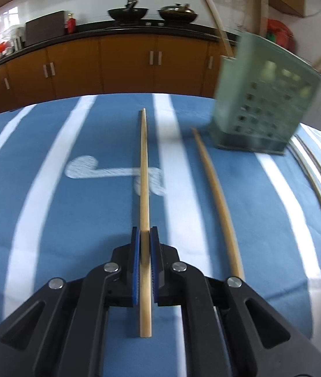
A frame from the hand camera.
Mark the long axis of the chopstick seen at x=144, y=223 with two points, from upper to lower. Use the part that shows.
x=143, y=108 and x=146, y=337
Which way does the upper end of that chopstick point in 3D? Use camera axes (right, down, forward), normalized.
(-0.06, -0.78, 0.63)
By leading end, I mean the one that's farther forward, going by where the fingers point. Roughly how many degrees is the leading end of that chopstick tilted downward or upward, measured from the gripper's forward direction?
36 degrees upward
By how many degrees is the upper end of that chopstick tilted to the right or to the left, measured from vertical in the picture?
1 degree to the left
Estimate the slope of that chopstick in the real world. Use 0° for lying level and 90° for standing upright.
1 degree
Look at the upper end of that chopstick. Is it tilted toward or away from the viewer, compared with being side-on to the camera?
Away from the viewer
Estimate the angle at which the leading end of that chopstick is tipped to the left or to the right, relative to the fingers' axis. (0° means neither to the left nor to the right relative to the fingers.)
0 degrees
